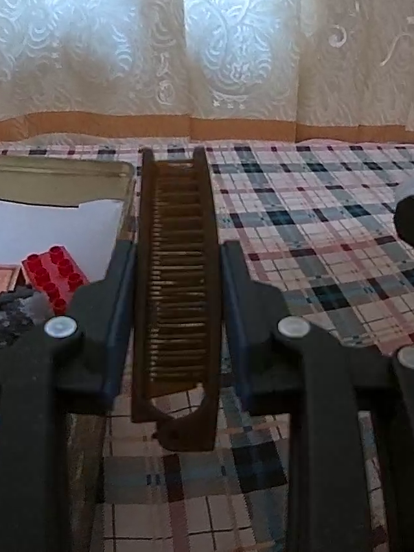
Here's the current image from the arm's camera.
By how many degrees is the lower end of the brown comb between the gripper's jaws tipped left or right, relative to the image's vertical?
1 degree left
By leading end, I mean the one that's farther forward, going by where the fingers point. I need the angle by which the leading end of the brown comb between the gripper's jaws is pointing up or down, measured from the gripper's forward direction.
29 degrees up
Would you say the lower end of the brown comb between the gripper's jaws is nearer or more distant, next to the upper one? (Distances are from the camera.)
nearer
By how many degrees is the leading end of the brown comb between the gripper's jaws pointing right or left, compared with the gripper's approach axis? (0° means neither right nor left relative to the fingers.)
2 degrees right
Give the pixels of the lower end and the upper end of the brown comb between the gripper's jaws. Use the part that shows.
(172, 451) and (179, 147)
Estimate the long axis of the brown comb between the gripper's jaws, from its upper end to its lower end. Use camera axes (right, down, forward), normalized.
[0.02, 0.89, -0.46]
